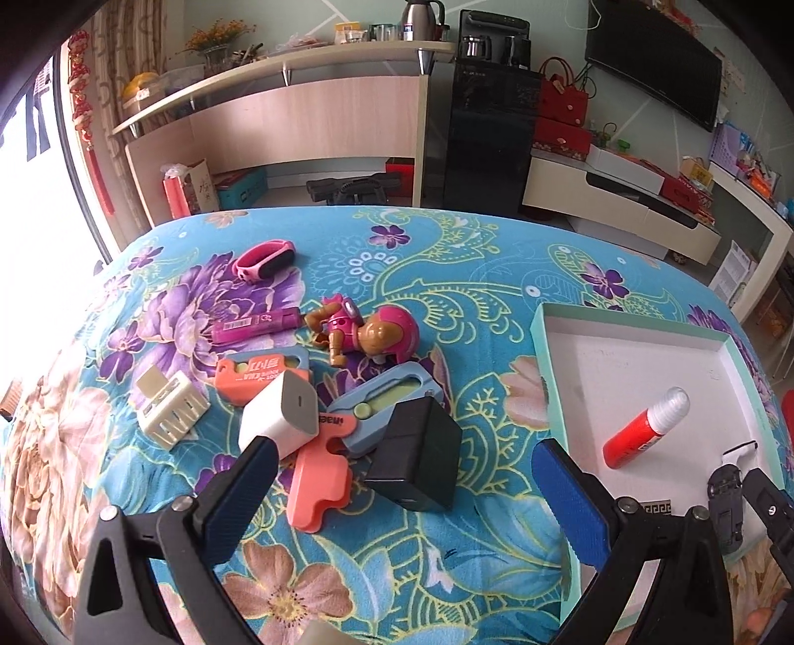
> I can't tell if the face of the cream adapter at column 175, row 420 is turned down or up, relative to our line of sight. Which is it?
down
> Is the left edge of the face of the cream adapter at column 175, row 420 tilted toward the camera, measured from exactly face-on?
yes
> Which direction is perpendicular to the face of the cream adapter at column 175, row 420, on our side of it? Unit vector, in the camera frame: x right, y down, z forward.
[0.85, 0.38, -0.37]
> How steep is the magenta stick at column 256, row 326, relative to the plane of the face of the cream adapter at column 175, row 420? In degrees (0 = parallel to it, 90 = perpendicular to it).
44 deg
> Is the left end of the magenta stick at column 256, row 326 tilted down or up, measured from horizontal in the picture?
down
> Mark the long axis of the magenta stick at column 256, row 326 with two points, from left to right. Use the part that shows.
column 211, row 338 and column 302, row 315
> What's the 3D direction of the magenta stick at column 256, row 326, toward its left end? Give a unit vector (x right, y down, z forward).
[-0.97, 0.20, -0.15]
